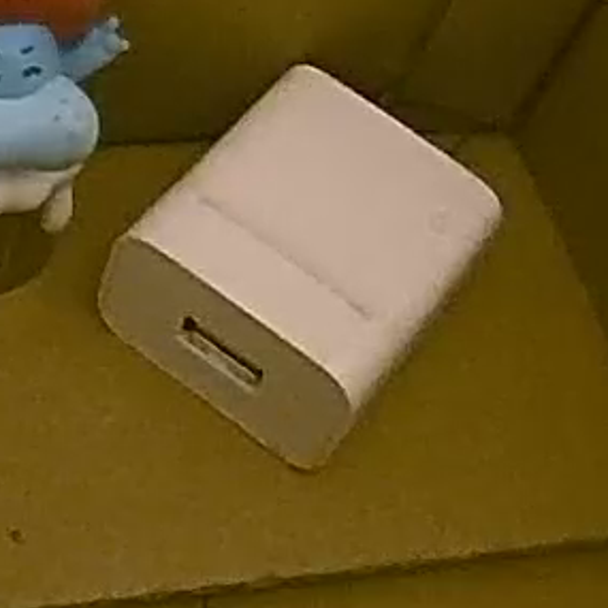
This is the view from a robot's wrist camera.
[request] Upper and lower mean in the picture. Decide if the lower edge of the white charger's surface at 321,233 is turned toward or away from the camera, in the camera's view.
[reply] Toward
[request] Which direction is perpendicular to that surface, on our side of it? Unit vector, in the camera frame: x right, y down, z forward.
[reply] x=0.34, y=-0.50, z=-0.80
